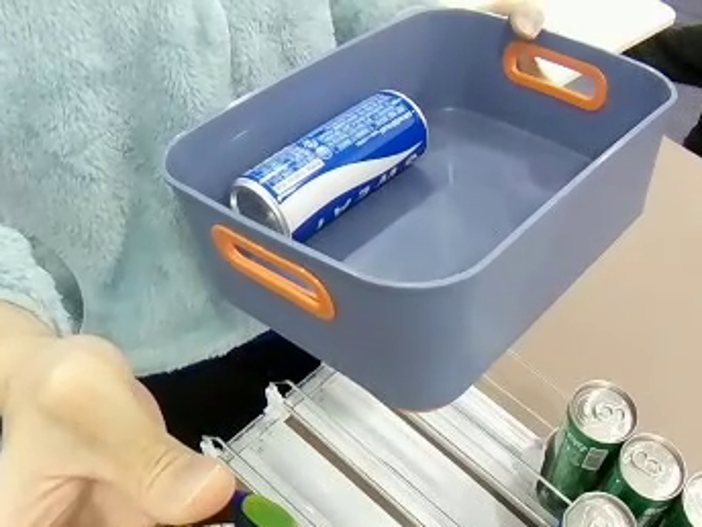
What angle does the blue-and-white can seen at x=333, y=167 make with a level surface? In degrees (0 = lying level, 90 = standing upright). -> 2°
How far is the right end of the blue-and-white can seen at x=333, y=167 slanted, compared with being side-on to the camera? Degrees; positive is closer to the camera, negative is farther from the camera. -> -34
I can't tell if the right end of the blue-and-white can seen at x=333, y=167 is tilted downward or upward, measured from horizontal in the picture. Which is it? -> up
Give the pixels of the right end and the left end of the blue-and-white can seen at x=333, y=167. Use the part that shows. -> x=422, y=113 and x=245, y=225
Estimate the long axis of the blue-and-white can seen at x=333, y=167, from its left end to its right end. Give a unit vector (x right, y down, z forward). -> x=0.69, y=-0.52, z=0.51
